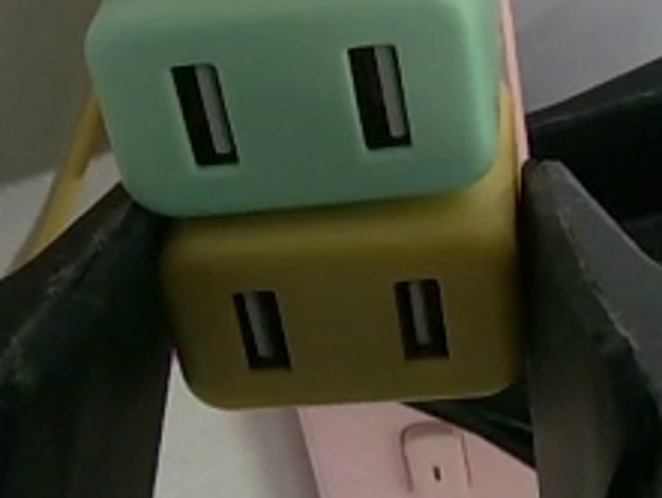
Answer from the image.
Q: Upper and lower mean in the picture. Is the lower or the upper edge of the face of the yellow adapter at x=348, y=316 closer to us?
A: Upper
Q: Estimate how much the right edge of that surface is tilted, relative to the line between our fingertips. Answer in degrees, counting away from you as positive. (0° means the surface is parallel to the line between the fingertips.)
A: 0
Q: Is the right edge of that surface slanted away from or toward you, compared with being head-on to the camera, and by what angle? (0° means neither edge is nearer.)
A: 3 degrees toward
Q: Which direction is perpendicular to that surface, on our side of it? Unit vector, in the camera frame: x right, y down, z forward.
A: x=-0.05, y=0.60, z=-0.80
